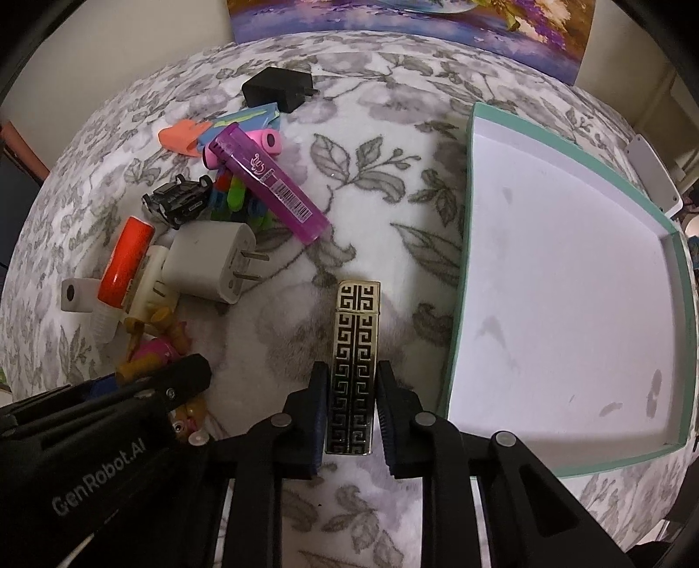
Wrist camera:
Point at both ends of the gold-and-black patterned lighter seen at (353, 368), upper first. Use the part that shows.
(356, 280) and (349, 455)
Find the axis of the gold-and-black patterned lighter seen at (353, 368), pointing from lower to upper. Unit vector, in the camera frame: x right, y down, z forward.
x=0.04, y=-0.95, z=0.31
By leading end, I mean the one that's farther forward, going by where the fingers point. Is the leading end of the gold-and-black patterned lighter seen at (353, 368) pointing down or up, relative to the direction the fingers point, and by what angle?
61 degrees up
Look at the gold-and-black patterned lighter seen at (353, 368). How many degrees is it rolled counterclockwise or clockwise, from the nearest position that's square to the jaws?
3 degrees clockwise
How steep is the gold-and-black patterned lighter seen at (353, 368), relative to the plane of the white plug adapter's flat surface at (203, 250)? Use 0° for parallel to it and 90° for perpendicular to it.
0 degrees
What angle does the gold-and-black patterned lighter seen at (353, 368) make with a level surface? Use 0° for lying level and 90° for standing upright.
1 degree
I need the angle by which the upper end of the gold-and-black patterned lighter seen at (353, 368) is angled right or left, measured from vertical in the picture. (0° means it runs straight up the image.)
2 degrees right
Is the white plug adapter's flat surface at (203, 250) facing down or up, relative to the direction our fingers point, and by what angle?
30 degrees up
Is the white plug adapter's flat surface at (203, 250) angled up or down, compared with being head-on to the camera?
Up
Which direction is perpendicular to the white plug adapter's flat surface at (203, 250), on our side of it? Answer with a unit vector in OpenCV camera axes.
x=-0.04, y=-0.31, z=-0.95
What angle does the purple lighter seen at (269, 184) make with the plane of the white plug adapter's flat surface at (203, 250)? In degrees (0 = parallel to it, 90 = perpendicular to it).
41 degrees
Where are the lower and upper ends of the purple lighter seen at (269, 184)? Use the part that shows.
(317, 236) and (220, 132)
